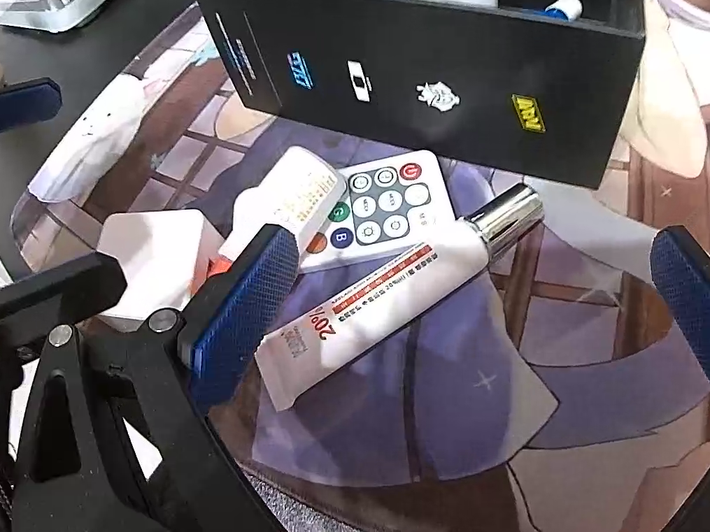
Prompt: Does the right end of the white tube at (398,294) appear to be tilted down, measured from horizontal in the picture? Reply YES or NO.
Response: NO

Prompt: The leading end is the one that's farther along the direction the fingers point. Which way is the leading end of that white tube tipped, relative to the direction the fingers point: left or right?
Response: Right

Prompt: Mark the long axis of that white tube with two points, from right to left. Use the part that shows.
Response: (536,195) and (255,381)

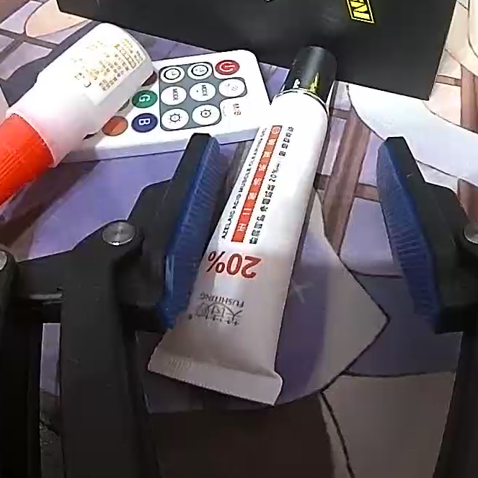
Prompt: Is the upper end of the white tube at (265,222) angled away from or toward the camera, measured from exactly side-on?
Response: Away from the camera

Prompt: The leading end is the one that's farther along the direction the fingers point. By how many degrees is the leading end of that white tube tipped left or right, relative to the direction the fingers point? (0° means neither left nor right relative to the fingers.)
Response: 15° right

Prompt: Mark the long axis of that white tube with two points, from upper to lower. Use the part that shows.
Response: (318,48) and (210,392)

